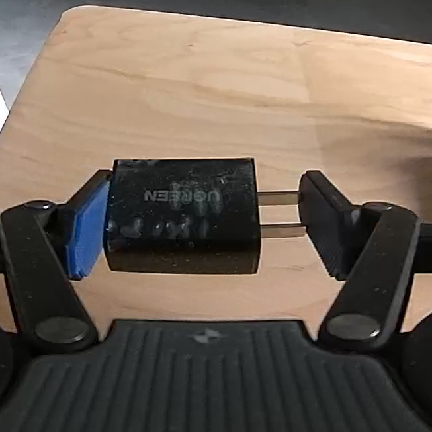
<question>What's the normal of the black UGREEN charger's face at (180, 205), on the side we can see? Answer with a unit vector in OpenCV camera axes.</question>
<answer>[0.01, -0.53, -0.85]</answer>
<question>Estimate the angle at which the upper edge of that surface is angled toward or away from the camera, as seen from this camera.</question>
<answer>33 degrees away</answer>
